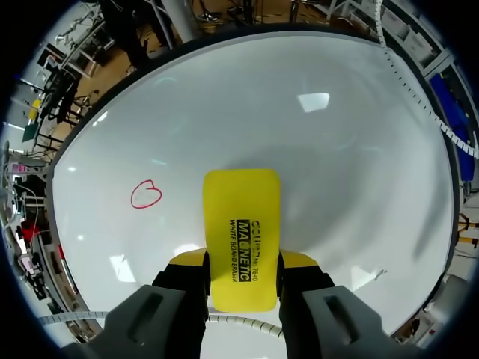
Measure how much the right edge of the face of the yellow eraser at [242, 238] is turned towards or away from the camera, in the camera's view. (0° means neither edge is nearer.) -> 1° towards the camera
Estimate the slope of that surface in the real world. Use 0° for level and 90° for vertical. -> 4°
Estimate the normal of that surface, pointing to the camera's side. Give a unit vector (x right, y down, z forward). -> [-0.04, -0.08, -1.00]
